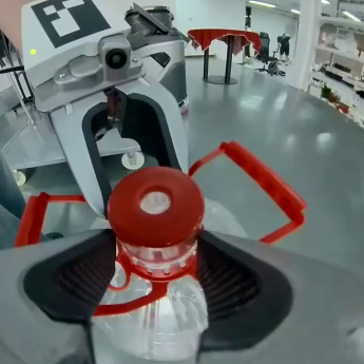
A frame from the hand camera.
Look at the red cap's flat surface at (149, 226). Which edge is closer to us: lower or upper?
Lower.

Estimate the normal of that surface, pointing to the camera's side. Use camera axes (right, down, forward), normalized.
(0.02, -0.59, -0.81)

